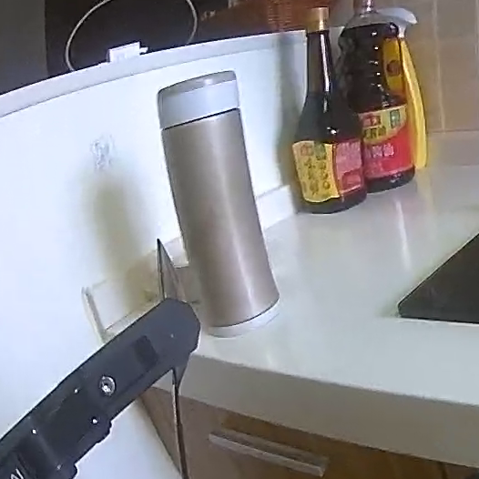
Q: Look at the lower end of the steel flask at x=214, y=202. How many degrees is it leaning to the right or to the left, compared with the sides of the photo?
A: To the right by 10°
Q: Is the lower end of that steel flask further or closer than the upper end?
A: Further
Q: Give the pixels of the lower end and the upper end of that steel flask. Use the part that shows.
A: x=243, y=326 and x=199, y=76
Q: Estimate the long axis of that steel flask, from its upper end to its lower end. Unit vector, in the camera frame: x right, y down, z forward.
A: (0.23, 0.94, 0.24)
